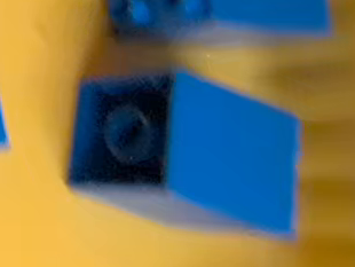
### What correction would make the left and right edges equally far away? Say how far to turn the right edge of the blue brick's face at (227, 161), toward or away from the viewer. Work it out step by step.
Normal (right, down, forward): (0.74, -0.06, -0.67)
Result: turn it 50° toward the viewer

